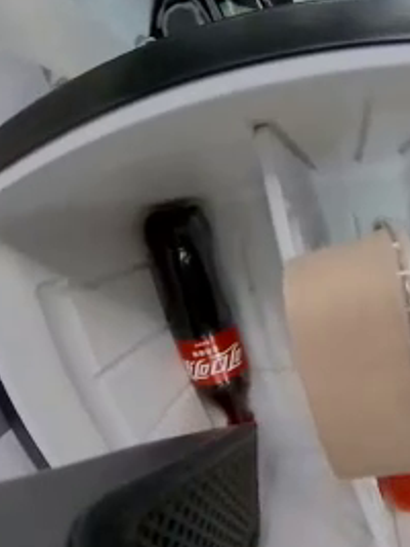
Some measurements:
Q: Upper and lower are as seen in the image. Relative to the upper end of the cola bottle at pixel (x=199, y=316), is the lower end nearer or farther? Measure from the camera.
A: Farther.
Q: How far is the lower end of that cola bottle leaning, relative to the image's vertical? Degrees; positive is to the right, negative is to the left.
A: 18
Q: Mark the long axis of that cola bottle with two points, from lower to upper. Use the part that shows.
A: (x=242, y=423) and (x=169, y=203)
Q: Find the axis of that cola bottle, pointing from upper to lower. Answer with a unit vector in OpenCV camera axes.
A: (0.27, 0.96, 0.08)
